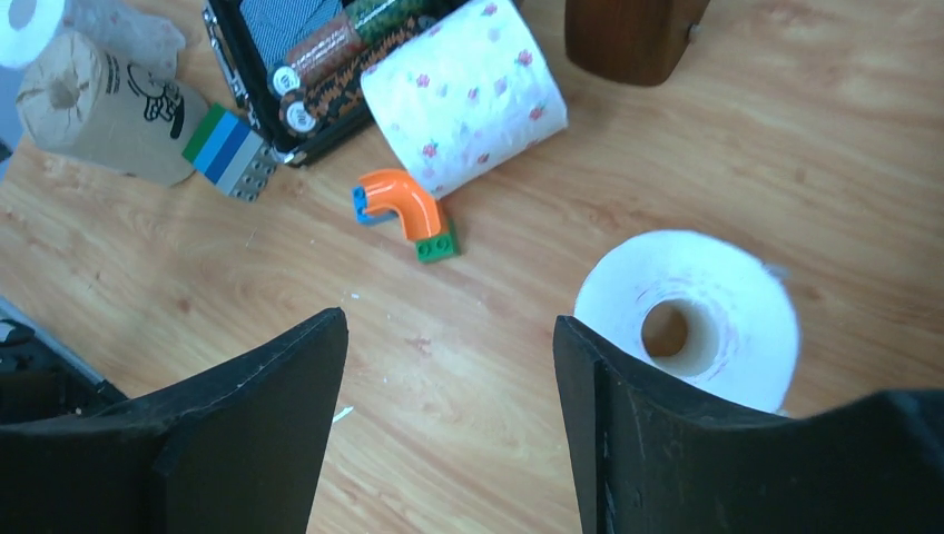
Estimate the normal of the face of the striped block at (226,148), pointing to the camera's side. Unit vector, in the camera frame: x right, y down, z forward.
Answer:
x=-0.29, y=-0.10, z=-0.95
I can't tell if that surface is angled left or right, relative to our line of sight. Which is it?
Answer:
left
